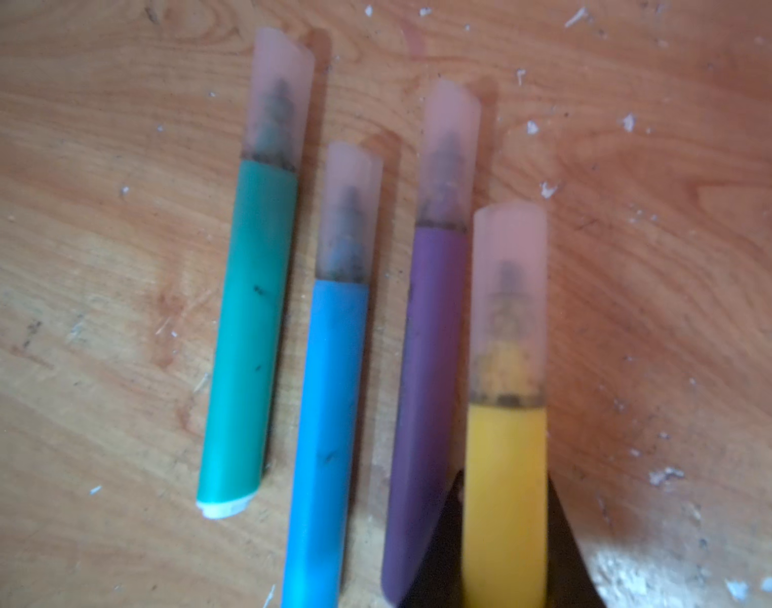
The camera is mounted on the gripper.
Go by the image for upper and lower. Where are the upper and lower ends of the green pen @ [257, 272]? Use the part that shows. [290, 36] and [222, 517]
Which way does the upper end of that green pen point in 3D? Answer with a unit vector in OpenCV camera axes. (0.13, -0.99, -0.06)
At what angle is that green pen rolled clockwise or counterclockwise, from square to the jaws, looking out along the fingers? 9° clockwise
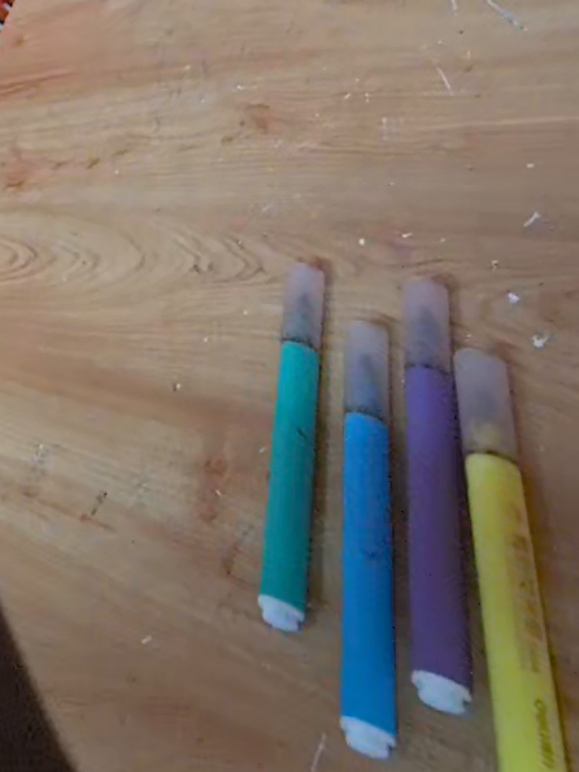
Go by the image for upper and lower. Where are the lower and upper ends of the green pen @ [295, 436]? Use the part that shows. [281, 630] and [306, 263]
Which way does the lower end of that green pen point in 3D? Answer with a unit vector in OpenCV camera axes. (-0.15, 0.90, -0.41)
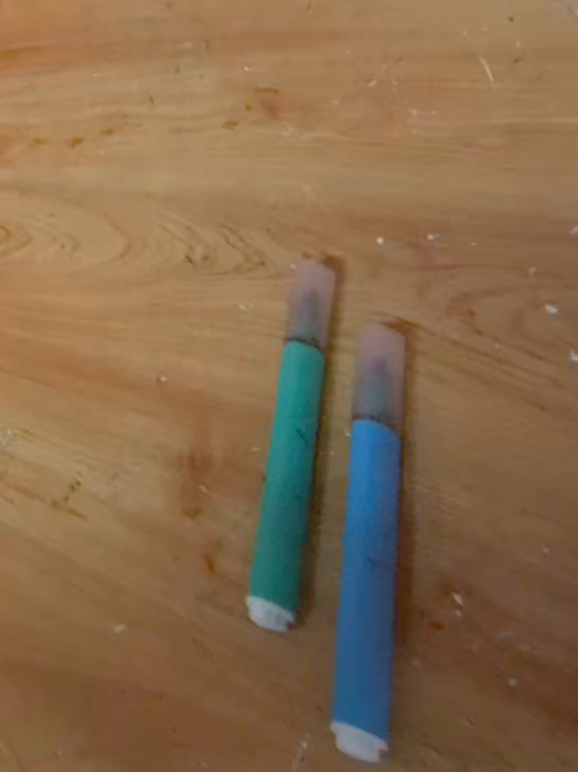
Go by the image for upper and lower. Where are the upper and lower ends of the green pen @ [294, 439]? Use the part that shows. [316, 261] and [271, 630]
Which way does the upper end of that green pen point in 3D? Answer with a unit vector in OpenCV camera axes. (0.17, -0.90, 0.41)
